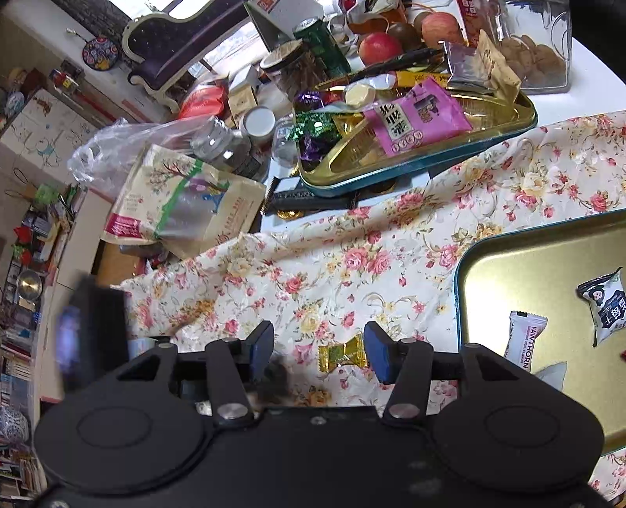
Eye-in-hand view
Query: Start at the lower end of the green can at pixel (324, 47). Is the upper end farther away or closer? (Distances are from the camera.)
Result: Closer.
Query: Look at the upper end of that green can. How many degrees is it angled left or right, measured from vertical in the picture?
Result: 35° left.
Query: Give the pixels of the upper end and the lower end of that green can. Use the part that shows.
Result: (304, 20) and (343, 75)
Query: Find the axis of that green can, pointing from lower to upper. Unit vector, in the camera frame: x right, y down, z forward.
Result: x=-0.53, y=-0.41, z=-0.74
